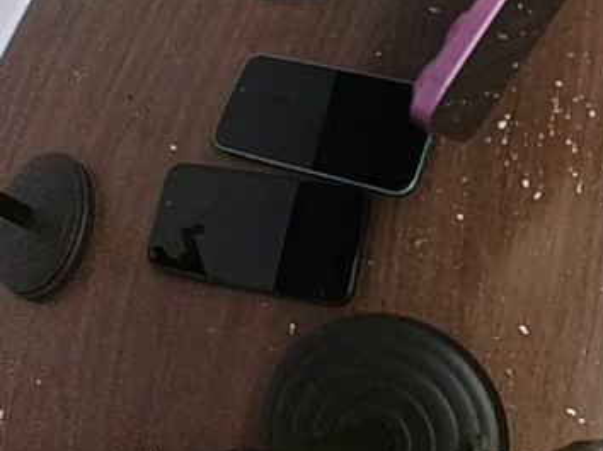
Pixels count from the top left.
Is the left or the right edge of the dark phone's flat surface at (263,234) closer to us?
Right
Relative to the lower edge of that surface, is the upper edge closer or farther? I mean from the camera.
Farther
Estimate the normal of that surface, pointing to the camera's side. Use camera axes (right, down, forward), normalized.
[-0.39, -0.28, -0.88]
